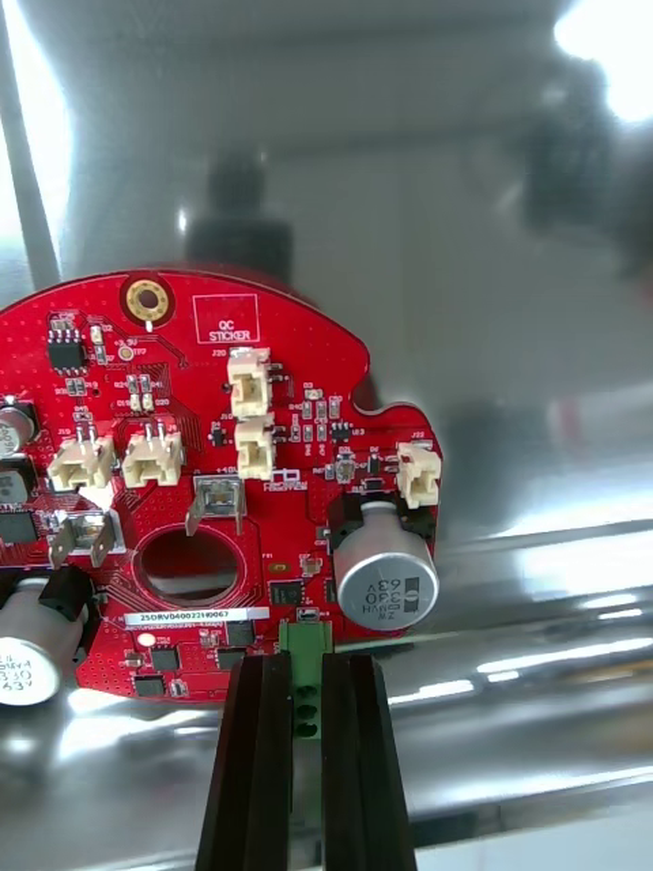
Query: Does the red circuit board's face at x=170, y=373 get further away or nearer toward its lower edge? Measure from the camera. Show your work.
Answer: Normal (right, down, forward): x=0.09, y=0.42, z=-0.90
Result: further away
